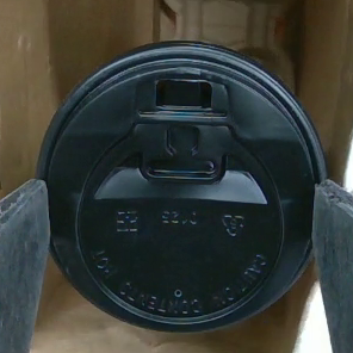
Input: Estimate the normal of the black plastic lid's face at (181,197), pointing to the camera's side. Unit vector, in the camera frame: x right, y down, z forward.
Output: [-0.01, 0.26, -0.97]
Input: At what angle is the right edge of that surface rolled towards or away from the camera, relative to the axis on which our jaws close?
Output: Away by 1°.
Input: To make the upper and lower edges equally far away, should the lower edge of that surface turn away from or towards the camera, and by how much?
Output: Turn it towards the camera by 17°.
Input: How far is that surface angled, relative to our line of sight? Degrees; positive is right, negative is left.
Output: 0
